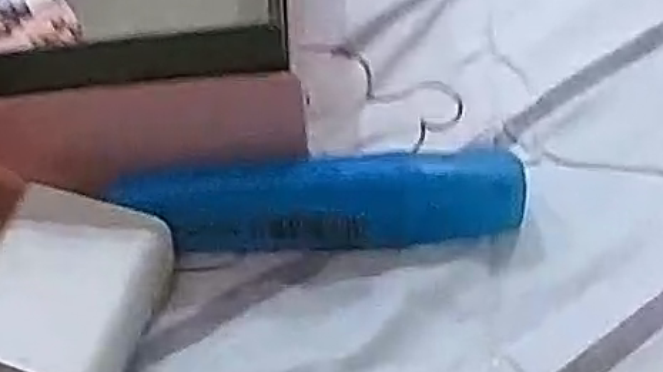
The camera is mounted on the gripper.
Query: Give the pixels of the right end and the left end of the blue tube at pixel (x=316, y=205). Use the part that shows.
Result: (x=526, y=196) and (x=105, y=214)
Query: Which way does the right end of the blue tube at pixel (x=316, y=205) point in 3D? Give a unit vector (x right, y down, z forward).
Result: x=1.00, y=-0.05, z=-0.08
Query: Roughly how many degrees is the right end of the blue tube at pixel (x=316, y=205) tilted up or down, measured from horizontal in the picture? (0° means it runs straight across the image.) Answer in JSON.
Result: {"direction": "up", "degrees": 2}
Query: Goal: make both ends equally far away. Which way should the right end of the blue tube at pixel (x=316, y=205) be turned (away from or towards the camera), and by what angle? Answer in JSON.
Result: {"turn": "away", "degrees": 6}
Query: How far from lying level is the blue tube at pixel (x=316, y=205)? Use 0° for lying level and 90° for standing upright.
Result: 3°
